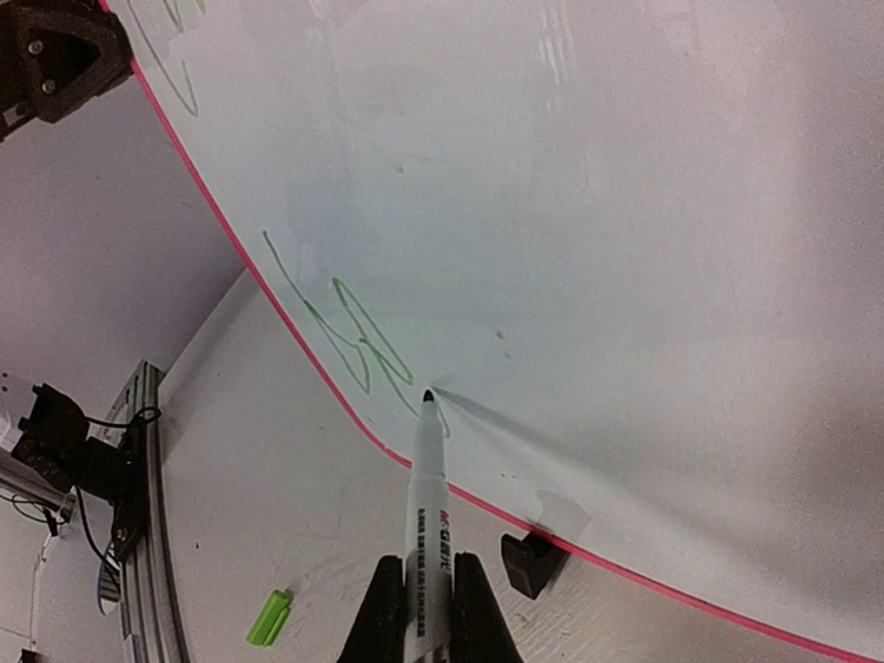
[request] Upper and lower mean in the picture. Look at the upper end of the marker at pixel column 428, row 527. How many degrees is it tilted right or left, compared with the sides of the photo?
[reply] 0 deg
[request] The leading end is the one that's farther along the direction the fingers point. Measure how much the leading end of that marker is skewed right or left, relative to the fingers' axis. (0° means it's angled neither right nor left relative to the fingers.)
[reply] 0 deg
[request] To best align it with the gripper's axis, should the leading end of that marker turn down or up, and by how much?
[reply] turn it down by 1 deg
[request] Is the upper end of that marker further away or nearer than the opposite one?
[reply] further away
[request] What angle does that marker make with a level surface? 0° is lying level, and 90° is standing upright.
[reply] 18 deg
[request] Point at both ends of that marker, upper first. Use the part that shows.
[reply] column 429, row 391 and column 428, row 662
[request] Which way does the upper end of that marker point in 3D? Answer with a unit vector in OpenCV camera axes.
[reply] x=-0.02, y=-0.46, z=0.89
